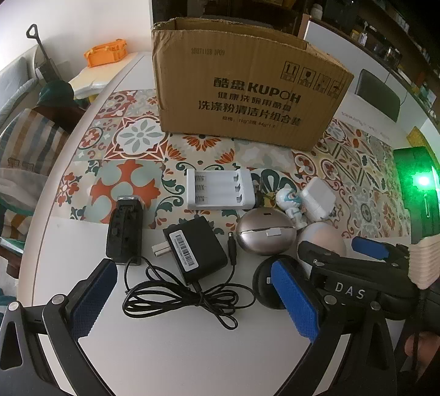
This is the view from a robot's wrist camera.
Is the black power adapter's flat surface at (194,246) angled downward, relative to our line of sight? nope
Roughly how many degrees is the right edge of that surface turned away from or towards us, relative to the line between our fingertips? away by 4°
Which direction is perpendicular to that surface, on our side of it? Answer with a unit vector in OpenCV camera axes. (0.19, -0.61, -0.77)
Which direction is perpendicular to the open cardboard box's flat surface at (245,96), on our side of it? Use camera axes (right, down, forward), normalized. (-0.03, 0.88, -0.47)
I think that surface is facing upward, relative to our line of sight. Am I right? nope
